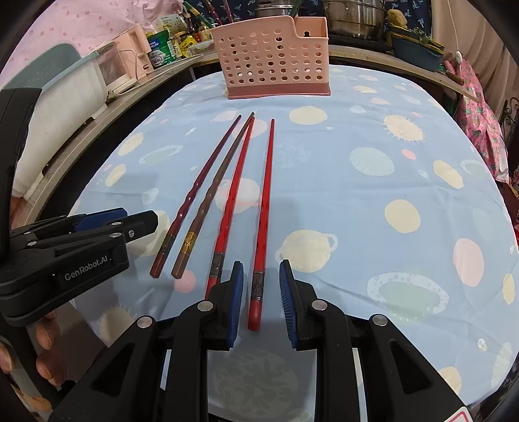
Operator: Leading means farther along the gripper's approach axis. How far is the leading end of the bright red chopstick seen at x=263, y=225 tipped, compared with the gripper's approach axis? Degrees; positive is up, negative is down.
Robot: 42
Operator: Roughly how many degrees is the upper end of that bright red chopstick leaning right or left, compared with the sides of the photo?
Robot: 5 degrees right.
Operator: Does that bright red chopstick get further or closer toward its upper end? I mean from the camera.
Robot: Further.
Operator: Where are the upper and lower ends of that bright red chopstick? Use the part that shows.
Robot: x=273, y=119 and x=253, y=330
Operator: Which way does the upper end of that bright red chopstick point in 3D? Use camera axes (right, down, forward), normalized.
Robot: x=0.09, y=-0.81, z=0.58
